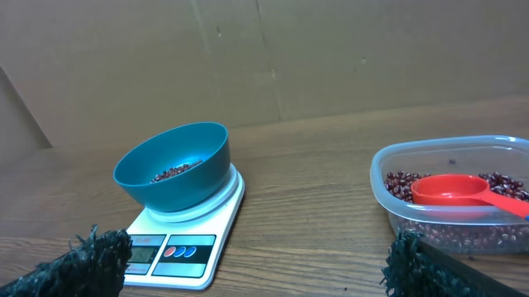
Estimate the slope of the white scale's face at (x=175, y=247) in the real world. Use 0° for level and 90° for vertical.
6 deg

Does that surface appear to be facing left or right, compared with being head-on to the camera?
left

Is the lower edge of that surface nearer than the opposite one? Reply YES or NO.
YES

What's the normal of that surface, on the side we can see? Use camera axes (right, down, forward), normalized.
(-0.24, -0.79, -0.56)

